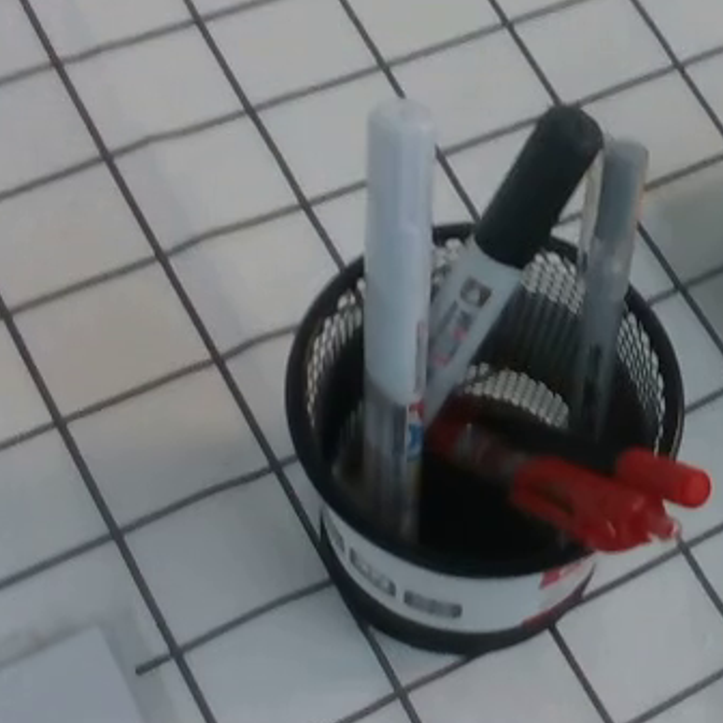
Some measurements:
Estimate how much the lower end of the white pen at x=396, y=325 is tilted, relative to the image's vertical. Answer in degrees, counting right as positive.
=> -2
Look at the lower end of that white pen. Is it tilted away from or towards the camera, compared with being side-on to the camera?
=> away from the camera
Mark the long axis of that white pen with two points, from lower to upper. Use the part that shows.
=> x=387, y=538 and x=404, y=103
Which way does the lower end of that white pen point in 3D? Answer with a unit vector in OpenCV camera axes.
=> (-0.02, 0.82, 0.58)
